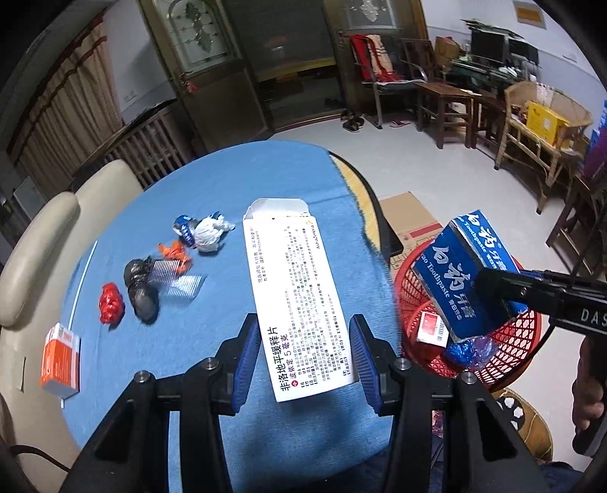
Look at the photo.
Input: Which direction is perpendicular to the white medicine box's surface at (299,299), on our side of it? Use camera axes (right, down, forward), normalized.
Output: (0.20, -0.47, -0.86)
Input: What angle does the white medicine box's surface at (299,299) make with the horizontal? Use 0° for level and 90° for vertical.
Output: 29 degrees.
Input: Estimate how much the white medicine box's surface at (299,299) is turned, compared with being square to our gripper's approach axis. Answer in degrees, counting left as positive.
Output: -14
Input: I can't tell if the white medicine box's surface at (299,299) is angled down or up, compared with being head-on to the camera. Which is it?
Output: Up.
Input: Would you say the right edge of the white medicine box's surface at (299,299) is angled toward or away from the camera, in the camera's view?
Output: Away.
